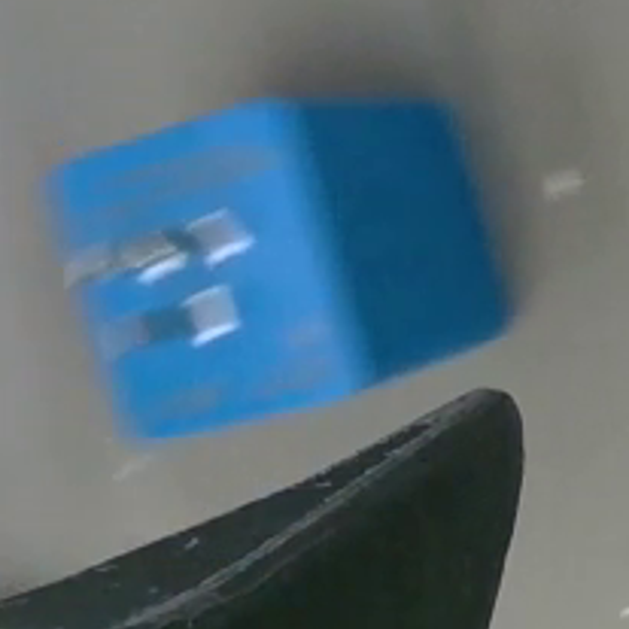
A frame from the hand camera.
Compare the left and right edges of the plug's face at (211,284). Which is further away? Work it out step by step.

Normal (right, down, forward): x=-0.60, y=0.18, z=-0.78
Result: left

